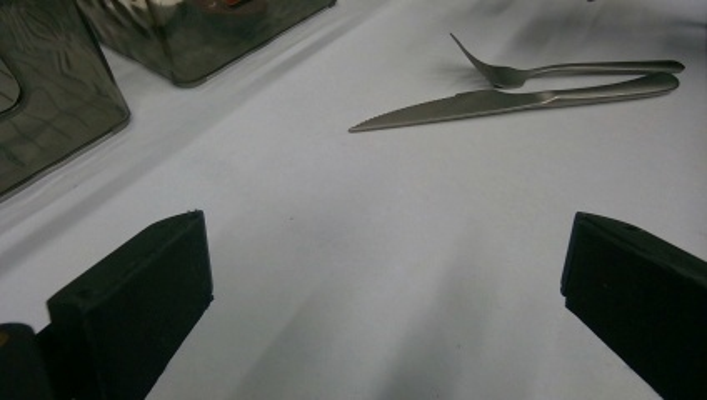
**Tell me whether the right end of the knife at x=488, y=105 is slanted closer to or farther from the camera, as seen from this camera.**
farther

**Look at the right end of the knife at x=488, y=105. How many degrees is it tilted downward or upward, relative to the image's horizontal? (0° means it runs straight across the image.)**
7 deg up

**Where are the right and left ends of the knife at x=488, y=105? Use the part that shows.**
x=678, y=83 and x=348, y=122

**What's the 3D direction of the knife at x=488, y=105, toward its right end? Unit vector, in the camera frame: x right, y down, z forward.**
[0.97, -0.16, 0.19]

